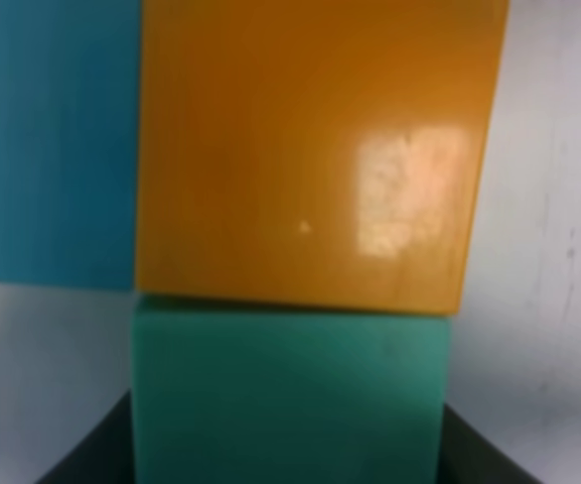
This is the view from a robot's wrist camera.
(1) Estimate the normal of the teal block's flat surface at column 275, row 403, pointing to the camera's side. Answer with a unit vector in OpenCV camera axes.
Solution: (0.07, 0.22, -0.97)
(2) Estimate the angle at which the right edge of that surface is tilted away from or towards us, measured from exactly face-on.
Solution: 3° away
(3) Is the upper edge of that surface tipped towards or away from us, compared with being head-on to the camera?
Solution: towards
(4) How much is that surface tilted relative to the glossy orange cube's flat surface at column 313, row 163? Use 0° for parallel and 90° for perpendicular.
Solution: 1°
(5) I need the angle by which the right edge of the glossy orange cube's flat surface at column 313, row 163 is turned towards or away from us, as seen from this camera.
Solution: 5° away
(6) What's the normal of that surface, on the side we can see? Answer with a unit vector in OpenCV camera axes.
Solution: (0.05, 0.21, -0.98)
